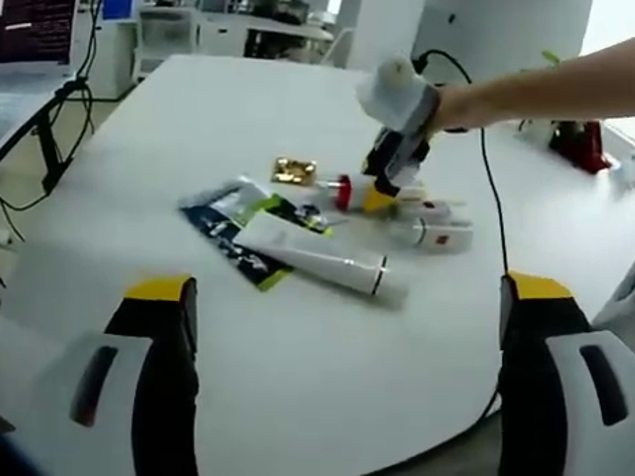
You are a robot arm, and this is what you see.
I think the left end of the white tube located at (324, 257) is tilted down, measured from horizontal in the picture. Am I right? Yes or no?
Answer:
no
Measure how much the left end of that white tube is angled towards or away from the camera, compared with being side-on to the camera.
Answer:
15 degrees away
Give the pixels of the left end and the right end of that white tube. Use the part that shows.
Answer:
(242, 222) and (408, 286)
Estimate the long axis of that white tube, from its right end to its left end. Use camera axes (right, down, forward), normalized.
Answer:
x=-0.90, y=-0.34, z=0.27
